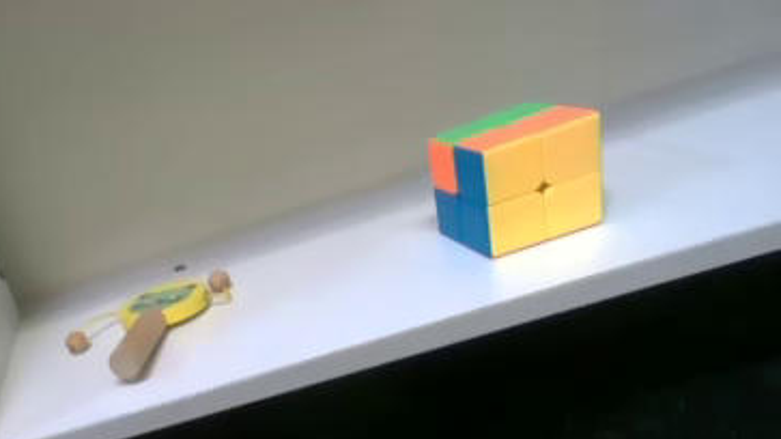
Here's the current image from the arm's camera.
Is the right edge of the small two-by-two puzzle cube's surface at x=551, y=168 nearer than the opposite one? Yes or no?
no
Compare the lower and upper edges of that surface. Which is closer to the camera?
upper
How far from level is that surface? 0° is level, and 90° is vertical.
90°
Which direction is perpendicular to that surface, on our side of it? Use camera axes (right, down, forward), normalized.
[0.39, 0.28, -0.88]
